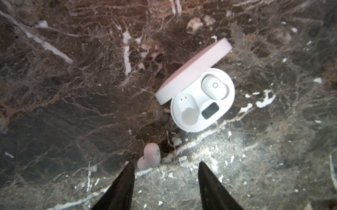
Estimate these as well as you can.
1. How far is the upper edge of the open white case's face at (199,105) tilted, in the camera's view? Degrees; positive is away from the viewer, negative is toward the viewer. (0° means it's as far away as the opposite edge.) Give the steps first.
Normal (right, down, forward): (0.03, 0.07, -1.00)
Result: -4
